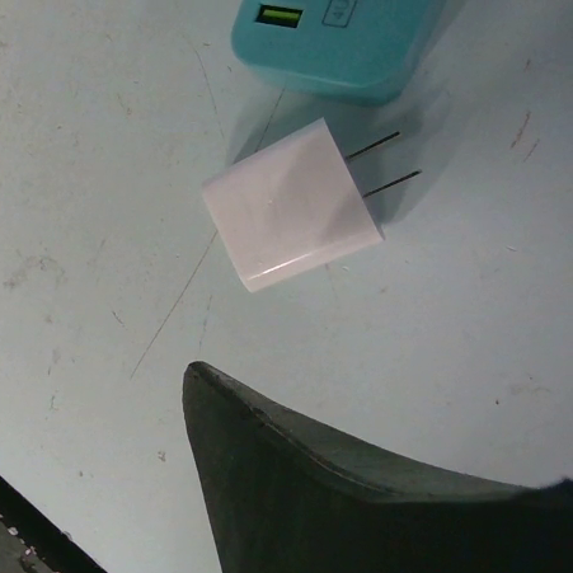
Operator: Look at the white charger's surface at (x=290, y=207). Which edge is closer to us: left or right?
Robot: Right
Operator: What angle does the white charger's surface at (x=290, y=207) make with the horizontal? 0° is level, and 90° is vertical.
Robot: 1 deg
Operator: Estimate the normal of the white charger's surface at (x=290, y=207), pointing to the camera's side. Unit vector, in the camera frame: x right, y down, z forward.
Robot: [-0.17, 0.13, -0.98]
